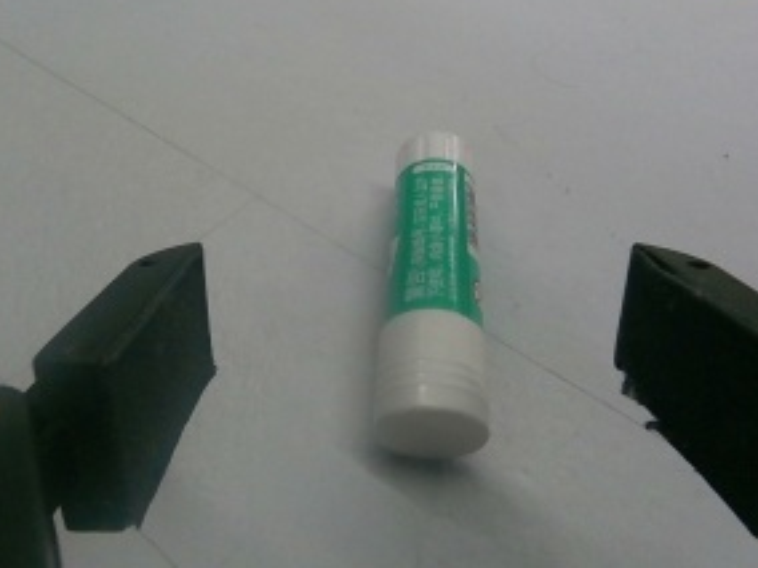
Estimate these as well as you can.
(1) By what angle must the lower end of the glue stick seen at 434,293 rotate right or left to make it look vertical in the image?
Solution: turn it right by 2 degrees
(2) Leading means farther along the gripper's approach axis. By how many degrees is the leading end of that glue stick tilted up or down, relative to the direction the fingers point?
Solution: up by 33 degrees
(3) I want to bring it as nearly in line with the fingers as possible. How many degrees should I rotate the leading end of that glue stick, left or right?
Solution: turn it left by 7 degrees
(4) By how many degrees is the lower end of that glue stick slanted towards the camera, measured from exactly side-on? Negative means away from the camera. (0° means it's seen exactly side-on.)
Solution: 39
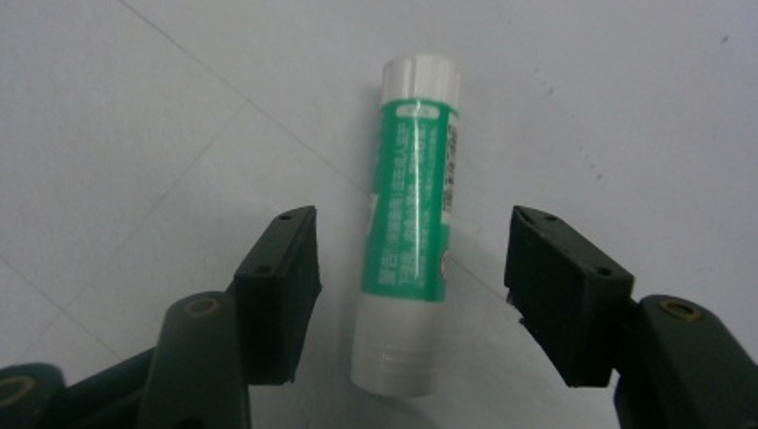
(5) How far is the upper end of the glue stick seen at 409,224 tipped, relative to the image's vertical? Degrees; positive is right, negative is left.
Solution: 6
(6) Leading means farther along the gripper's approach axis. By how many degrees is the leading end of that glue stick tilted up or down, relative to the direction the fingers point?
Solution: up by 67 degrees
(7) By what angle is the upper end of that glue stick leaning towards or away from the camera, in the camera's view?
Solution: away by 6 degrees
